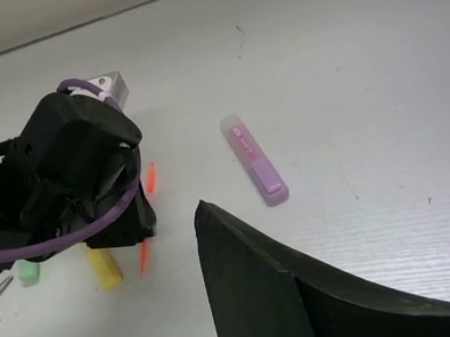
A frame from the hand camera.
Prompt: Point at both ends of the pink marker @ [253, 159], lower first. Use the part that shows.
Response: [281, 202] and [226, 117]

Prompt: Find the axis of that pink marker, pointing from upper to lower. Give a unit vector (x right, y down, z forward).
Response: [0.39, 0.70, -0.60]

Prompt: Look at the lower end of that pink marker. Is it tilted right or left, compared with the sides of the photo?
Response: right

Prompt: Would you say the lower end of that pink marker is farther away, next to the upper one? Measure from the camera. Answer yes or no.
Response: no

